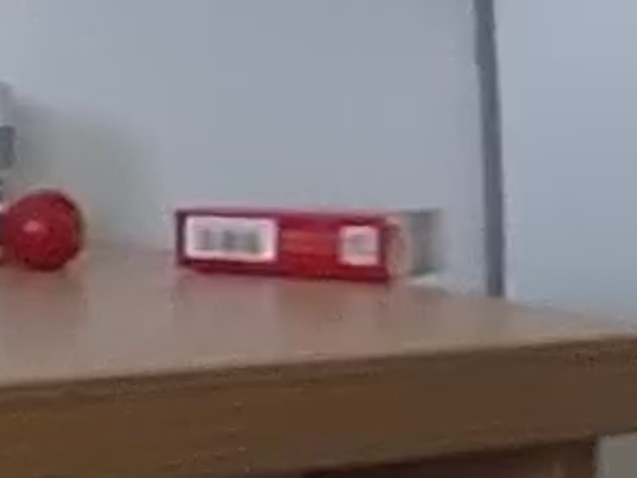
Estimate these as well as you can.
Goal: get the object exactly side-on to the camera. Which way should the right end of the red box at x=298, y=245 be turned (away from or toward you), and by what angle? turn it away from me by 26°
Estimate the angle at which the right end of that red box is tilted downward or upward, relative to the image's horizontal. downward by 2°
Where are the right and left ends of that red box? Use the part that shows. x=422, y=250 and x=173, y=242
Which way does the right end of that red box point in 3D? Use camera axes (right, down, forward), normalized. [0.91, 0.01, -0.42]
